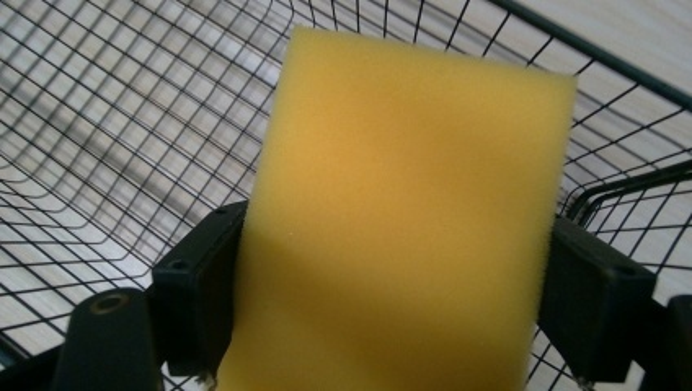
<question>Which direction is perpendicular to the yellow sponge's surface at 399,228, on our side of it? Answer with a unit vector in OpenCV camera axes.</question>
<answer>x=-0.06, y=-0.02, z=-1.00</answer>
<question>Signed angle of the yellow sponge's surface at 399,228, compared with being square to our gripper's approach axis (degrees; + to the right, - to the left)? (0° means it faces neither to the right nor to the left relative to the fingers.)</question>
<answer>-4</answer>
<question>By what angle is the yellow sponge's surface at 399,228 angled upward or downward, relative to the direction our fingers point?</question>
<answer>upward by 19 deg</answer>
